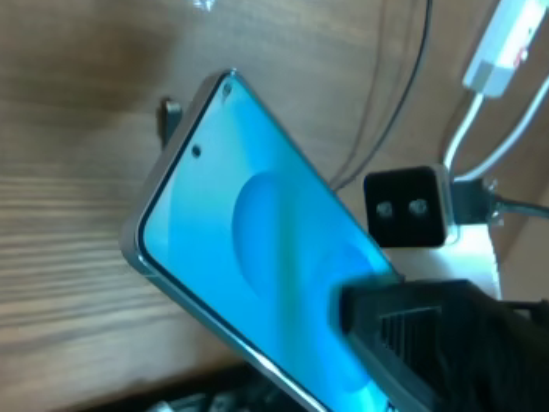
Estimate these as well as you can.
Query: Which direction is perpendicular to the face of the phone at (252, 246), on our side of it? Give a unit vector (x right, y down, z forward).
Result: (0.79, -0.12, -0.60)
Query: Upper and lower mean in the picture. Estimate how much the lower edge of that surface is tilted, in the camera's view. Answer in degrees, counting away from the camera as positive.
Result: -6
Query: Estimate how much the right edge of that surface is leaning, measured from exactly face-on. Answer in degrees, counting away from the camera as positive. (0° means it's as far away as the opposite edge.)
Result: 50
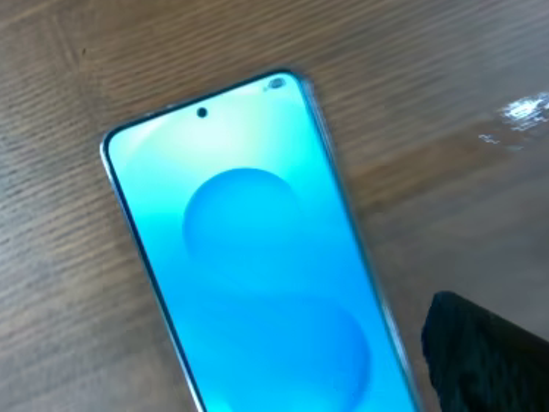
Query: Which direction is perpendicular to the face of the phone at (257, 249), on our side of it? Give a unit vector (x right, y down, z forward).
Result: (0.20, 0.15, -0.97)
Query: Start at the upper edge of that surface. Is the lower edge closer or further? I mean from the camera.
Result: further
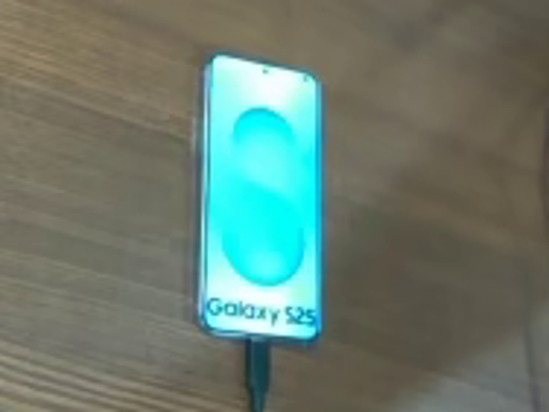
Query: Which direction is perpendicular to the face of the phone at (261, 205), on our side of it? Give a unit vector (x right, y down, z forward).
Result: (0.52, -0.19, -0.83)
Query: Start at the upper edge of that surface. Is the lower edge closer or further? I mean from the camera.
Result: closer
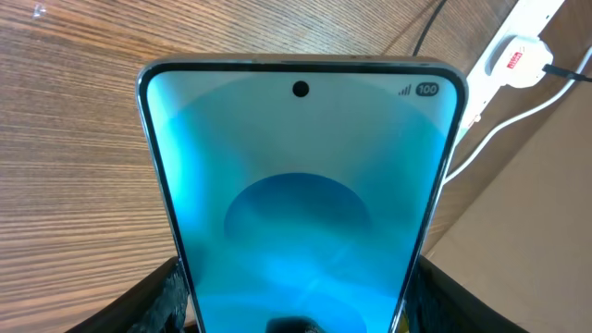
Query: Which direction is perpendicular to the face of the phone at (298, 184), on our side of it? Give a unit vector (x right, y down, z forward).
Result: (0.00, 0.45, -0.89)
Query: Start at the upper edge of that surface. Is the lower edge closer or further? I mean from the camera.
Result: further
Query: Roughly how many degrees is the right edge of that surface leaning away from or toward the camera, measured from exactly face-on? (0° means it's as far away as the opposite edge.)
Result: away from the camera by 1°
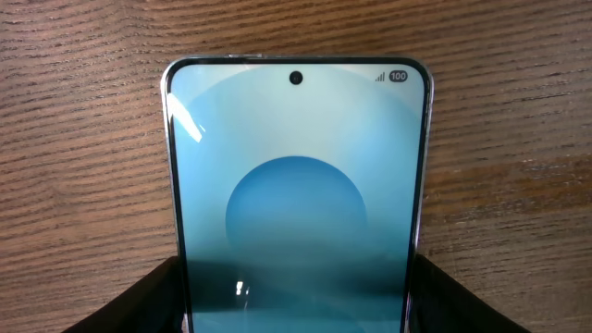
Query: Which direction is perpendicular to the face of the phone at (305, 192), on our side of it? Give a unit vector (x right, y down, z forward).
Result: (0.00, 0.24, -0.97)
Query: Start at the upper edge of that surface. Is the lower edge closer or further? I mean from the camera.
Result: further
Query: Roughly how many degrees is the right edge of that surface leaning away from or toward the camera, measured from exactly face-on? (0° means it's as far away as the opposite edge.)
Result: away from the camera by 2°
